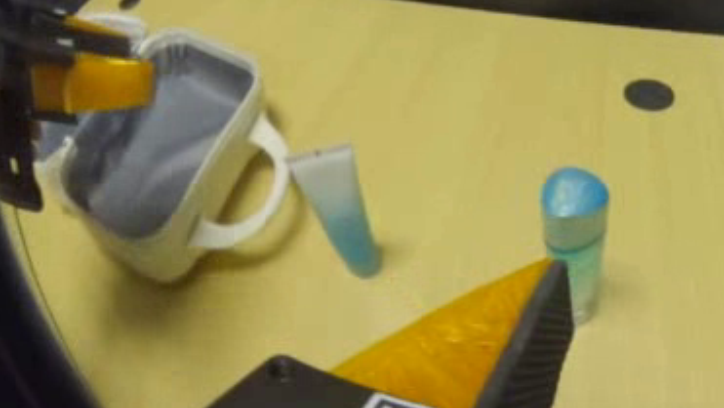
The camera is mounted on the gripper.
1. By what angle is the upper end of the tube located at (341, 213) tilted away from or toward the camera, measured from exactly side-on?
Toward by 46°
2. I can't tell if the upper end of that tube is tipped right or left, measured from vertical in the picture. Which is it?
Left
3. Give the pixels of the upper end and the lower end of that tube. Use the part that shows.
(317, 148) and (369, 277)
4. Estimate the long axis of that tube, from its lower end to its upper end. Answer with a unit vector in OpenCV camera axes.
(-0.19, -0.69, -0.70)
